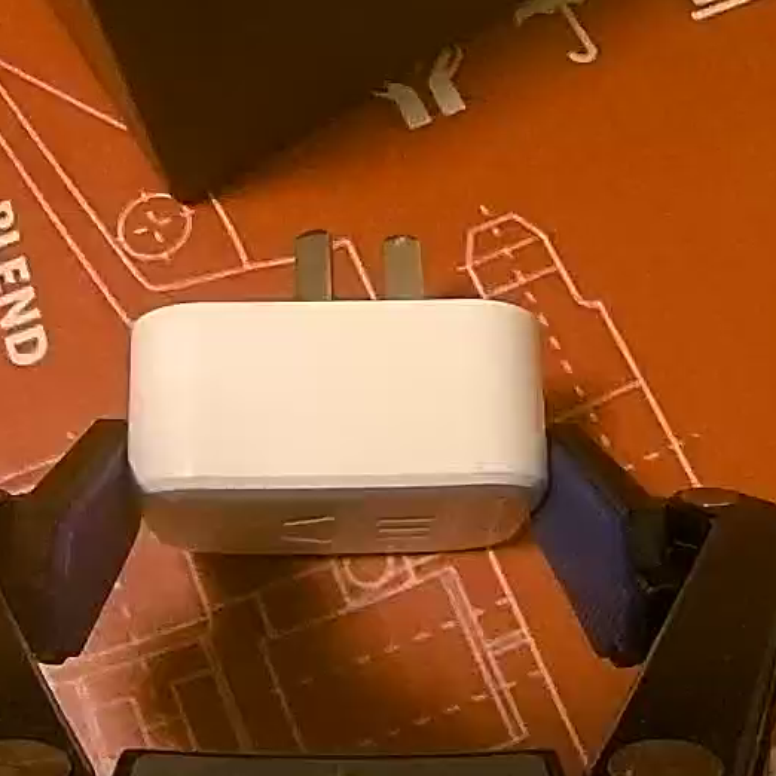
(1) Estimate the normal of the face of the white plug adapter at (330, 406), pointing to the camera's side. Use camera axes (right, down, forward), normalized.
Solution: [0.04, -0.34, -0.94]
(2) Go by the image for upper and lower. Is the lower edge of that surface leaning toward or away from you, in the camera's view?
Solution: Toward
